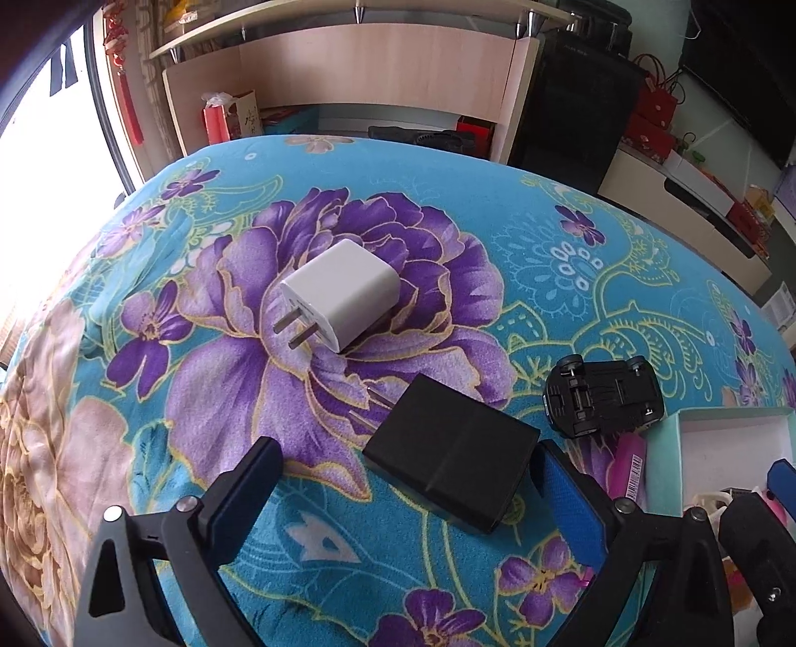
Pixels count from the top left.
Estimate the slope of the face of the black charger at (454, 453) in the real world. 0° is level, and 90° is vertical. 7 degrees
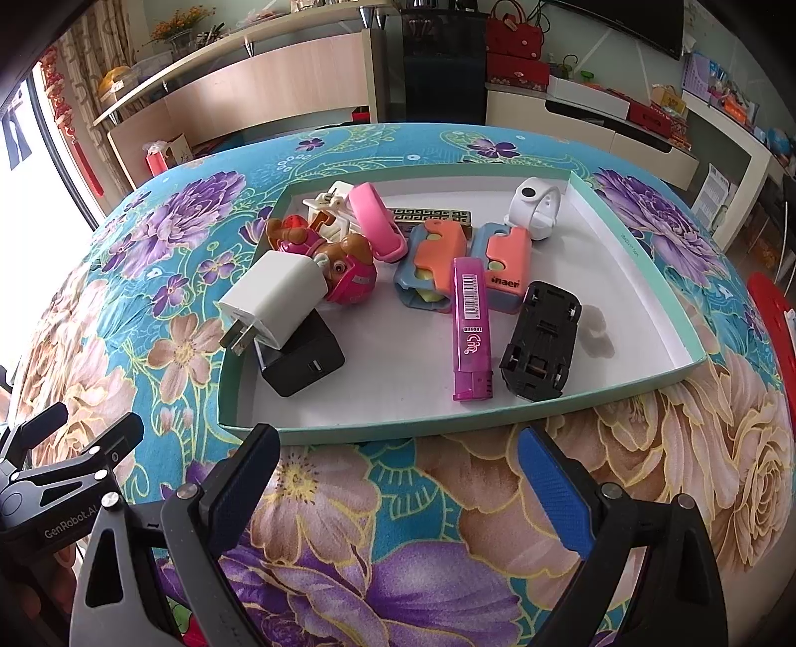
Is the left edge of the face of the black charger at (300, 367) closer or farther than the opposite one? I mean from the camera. closer
